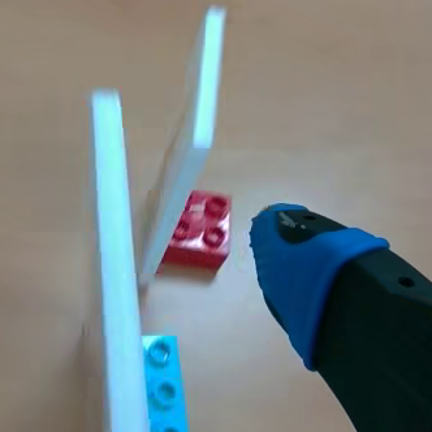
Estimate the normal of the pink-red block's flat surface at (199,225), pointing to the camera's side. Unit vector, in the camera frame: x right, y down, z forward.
[0.18, -0.54, -0.82]
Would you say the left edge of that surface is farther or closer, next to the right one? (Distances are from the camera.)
Closer
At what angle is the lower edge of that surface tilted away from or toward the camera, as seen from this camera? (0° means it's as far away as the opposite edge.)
32 deg toward
